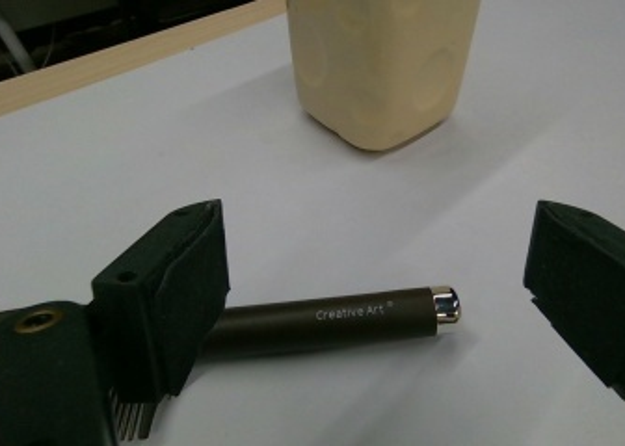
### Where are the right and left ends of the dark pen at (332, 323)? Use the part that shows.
(460, 308) and (199, 339)

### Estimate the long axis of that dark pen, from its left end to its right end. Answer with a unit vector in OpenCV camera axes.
[0.99, -0.12, -0.09]

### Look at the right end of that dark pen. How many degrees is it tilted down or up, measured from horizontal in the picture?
up by 7°

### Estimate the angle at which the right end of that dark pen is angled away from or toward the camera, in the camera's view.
toward by 4°

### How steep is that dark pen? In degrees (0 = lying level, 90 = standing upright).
4°

